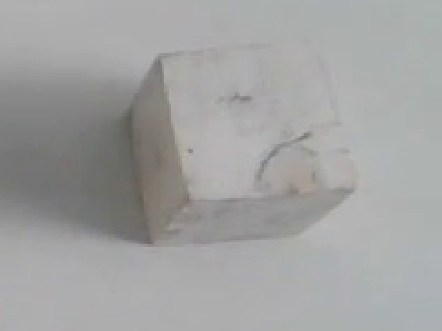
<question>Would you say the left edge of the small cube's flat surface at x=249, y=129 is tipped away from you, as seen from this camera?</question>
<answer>no</answer>
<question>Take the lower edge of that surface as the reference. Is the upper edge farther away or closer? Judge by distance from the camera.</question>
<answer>farther away</answer>
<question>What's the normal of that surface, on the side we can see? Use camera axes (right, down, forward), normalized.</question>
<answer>[0.24, -0.33, -0.91]</answer>
